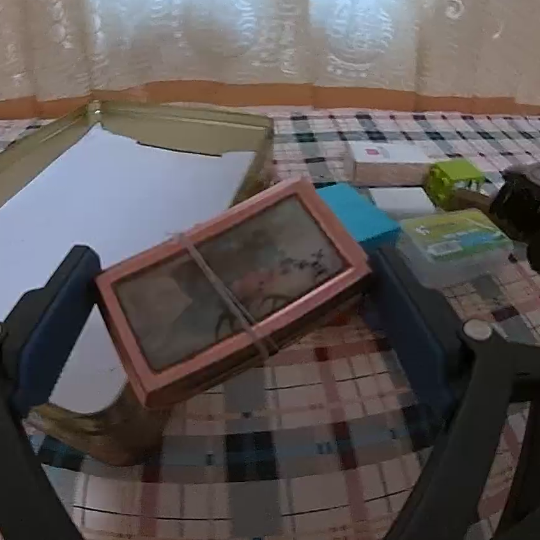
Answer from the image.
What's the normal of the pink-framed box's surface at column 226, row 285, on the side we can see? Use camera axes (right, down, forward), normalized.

[0.06, -0.36, -0.93]

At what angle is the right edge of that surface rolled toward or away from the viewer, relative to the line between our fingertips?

Toward the viewer by 2°

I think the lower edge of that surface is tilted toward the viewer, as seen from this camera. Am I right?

Yes

